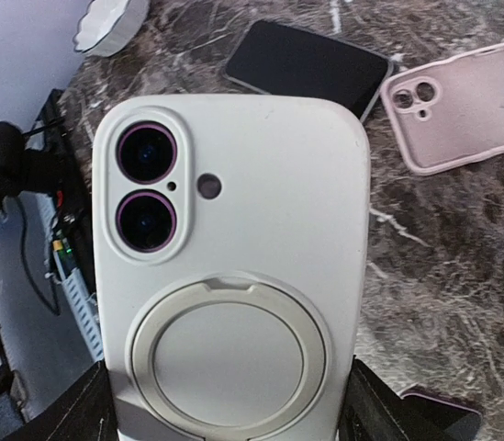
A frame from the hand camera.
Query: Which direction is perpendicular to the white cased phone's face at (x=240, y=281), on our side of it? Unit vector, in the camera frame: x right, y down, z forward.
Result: [0.07, 0.06, -1.00]
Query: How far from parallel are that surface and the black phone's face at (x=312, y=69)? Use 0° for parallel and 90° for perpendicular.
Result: 34°.
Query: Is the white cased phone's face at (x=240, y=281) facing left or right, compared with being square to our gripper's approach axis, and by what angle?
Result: 0°.
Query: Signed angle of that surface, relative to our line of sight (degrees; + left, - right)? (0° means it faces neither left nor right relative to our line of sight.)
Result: -2
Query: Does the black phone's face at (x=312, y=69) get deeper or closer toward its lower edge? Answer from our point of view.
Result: Closer.
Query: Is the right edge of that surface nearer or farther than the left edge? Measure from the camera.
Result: Nearer.
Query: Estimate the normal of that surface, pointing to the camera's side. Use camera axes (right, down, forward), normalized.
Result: [-0.48, -0.09, -0.87]
